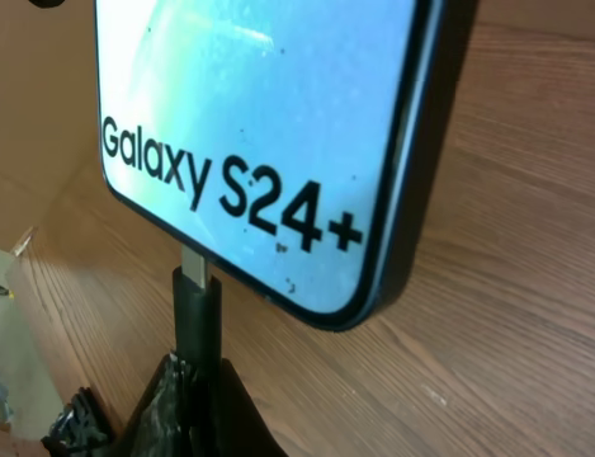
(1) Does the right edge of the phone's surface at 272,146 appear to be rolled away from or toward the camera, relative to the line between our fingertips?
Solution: toward
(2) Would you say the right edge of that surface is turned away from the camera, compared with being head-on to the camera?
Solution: no
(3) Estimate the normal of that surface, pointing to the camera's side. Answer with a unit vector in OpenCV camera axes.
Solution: [-0.59, 0.17, -0.79]
